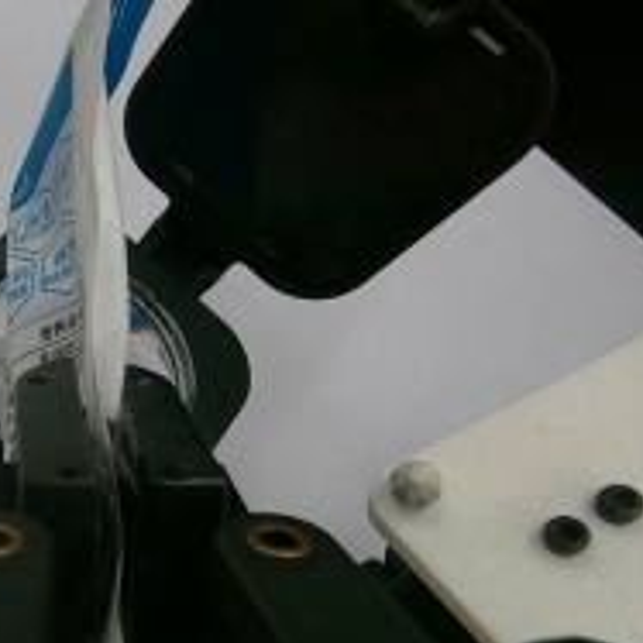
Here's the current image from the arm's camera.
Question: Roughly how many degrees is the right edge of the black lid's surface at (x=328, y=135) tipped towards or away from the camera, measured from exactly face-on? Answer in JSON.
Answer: {"direction": "towards", "degrees": 14}

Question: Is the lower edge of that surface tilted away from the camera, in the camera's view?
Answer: yes

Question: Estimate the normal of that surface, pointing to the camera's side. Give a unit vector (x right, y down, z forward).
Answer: [-0.26, 0.44, -0.86]

